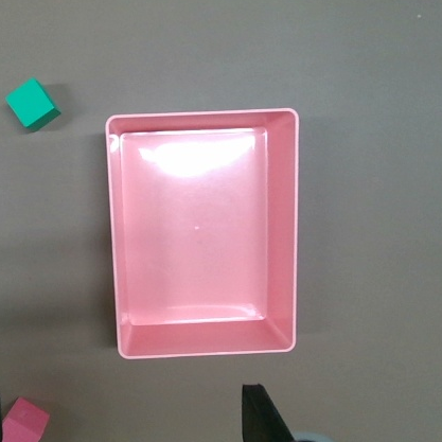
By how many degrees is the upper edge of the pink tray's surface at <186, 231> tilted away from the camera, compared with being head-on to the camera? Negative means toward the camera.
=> -8
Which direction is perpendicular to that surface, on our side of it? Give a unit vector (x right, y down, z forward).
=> [0.17, 0.12, -0.98]
